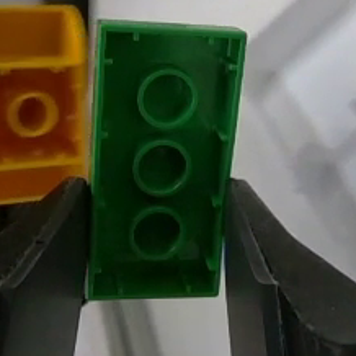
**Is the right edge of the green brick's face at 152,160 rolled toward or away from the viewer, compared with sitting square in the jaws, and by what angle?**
away by 12°

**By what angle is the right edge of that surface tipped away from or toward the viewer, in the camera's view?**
away by 10°

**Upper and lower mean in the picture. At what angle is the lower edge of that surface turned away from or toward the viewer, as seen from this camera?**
away by 18°

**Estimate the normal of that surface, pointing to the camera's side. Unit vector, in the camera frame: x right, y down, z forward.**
[0.20, 0.32, -0.92]

